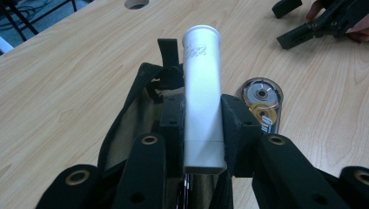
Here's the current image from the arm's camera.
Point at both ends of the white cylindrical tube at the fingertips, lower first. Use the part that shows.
(206, 173) and (200, 25)

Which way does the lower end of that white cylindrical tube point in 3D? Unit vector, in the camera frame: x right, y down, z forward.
[-0.01, 0.90, -0.43]

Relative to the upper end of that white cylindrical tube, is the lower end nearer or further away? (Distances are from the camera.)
nearer

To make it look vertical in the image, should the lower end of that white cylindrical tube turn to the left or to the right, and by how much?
turn it 2 deg to the left

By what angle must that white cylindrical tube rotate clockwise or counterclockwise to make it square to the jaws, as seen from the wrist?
0 deg

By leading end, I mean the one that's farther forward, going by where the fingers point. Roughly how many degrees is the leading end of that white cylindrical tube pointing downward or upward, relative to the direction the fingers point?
47 deg upward

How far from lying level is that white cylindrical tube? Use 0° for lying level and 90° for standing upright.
8 deg

